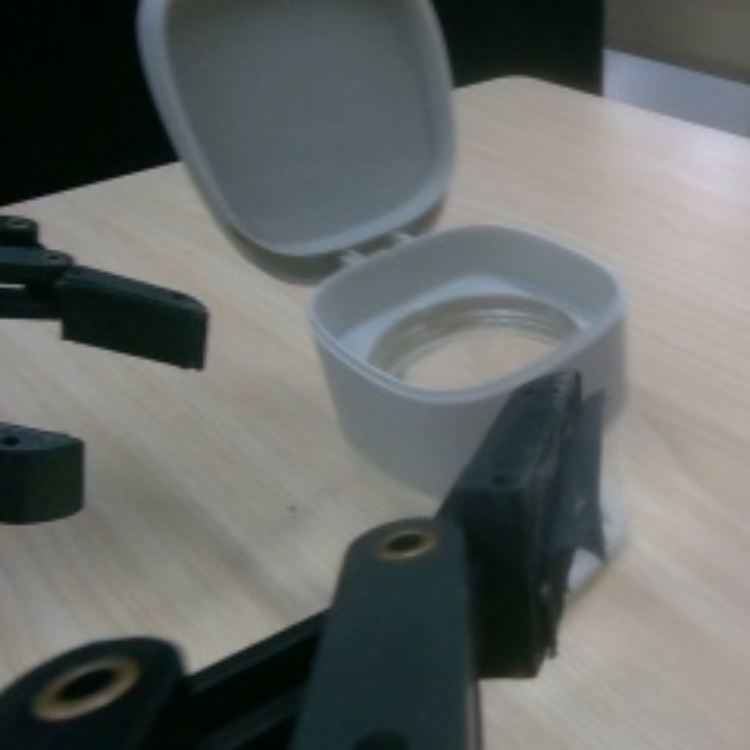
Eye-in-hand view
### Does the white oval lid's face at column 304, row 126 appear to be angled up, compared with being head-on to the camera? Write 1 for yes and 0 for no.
0

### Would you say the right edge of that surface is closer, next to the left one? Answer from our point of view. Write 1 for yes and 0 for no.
0

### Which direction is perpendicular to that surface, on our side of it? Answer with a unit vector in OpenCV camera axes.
[0.59, 0.39, -0.71]

